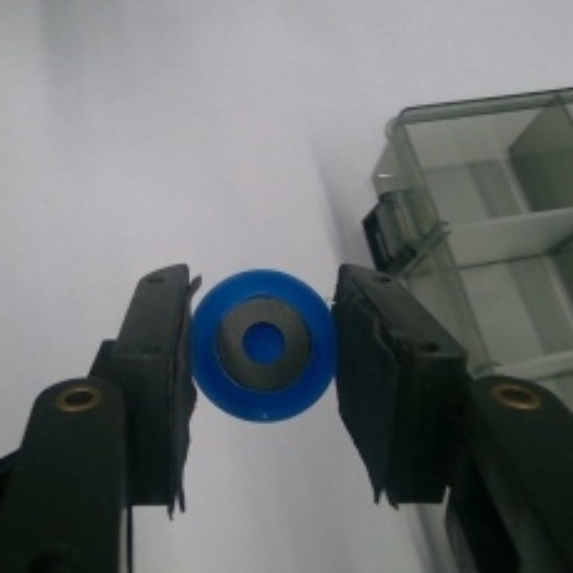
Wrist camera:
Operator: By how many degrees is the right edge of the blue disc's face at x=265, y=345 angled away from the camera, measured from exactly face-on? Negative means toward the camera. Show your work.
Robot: Normal (right, down, forward): x=0.08, y=-0.14, z=-0.99
Result: 3
